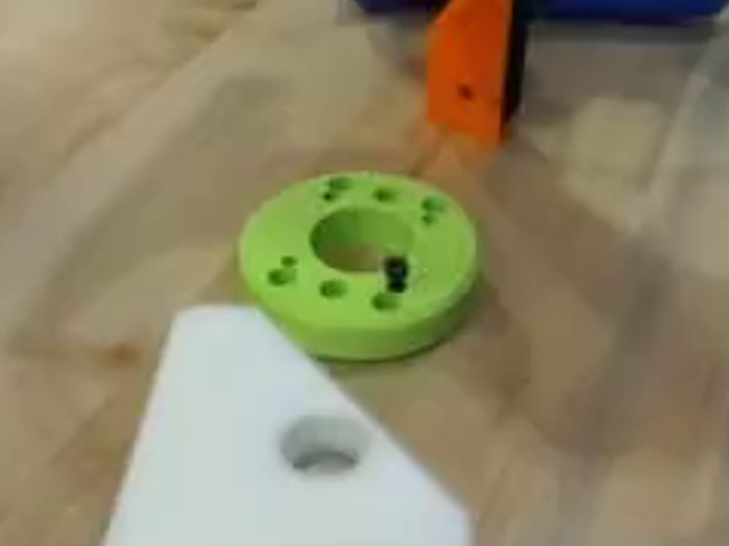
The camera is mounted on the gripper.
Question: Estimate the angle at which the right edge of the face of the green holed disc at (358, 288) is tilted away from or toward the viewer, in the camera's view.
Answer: away by 1 deg

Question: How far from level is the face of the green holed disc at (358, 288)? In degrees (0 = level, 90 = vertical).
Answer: 1 deg

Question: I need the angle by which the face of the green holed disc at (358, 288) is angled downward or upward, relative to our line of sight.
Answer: up by 47 deg

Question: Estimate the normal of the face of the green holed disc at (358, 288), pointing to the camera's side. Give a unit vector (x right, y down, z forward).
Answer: [0.01, -0.74, -0.68]

